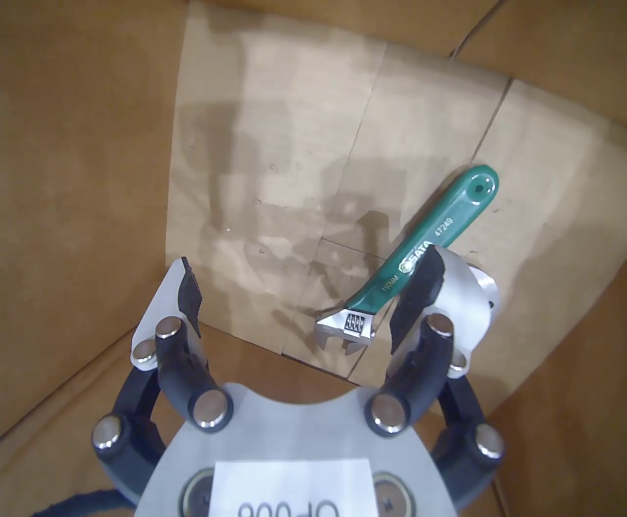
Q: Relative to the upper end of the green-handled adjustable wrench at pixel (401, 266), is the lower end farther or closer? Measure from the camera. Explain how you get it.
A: Ends: lower (324, 351); upper (488, 166)
Axis, upper to lower (right, down, forward): (-0.49, 0.74, 0.47)
Result: Farther.
